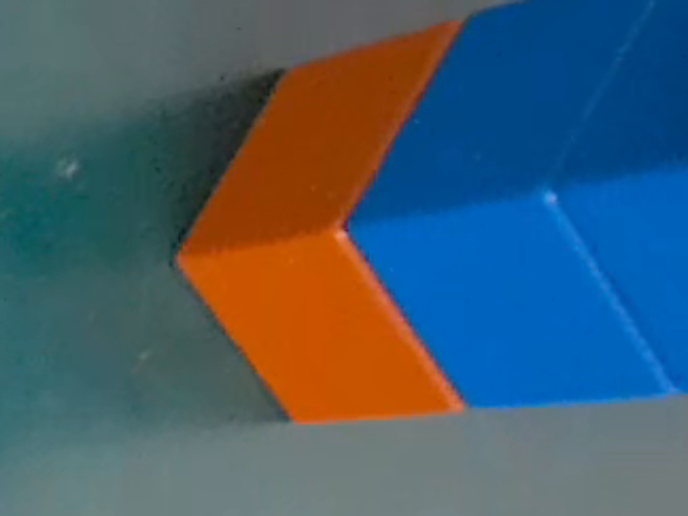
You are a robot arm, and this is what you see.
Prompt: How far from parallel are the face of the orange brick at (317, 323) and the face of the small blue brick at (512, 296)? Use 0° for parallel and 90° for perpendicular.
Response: 2°.

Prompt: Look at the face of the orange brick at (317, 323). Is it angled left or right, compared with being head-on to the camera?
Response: Left.

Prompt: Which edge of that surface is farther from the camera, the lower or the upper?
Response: Lower.

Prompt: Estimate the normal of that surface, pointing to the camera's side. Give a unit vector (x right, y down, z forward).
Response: [-0.40, 0.66, -0.63]

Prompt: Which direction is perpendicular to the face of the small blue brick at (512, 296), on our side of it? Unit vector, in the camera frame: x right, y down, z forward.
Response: [-0.44, 0.65, -0.63]

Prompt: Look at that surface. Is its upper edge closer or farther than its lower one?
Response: Closer.

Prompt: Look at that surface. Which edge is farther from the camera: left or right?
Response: Left.

